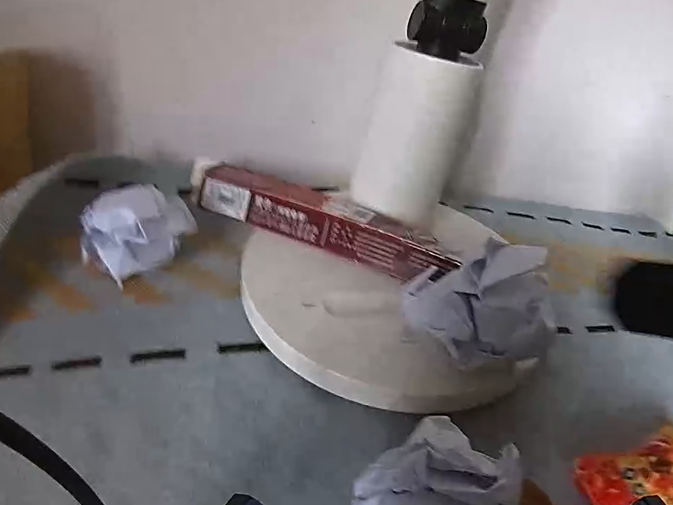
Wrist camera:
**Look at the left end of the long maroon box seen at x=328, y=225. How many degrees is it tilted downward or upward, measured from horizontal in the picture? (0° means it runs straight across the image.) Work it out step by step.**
Ends: left x=200, y=181; right x=456, y=276
Result: upward by 20°

